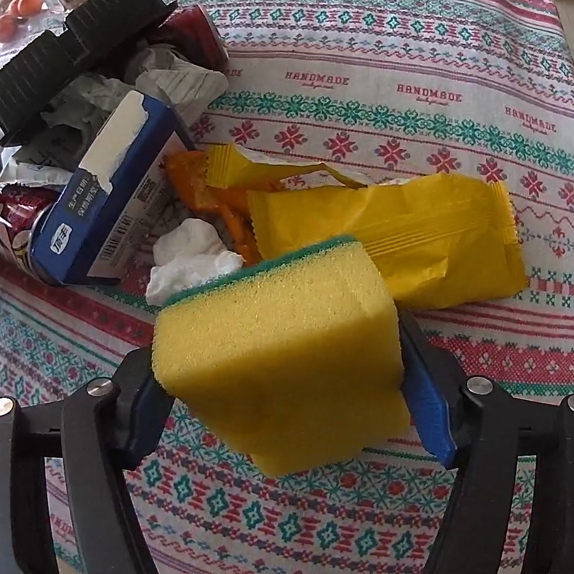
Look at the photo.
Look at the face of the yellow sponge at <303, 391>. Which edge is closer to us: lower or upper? The upper edge.
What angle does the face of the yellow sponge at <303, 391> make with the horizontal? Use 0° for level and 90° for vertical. 54 degrees.
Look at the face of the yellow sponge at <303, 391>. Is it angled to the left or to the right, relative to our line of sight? To the right.
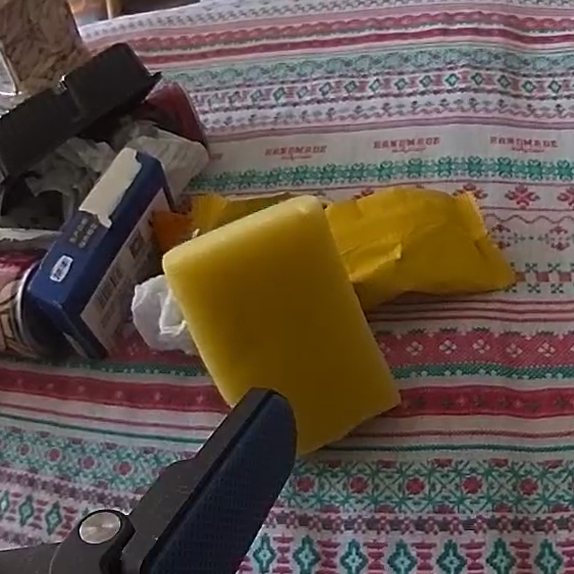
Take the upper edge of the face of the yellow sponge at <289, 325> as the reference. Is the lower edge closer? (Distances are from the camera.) No.
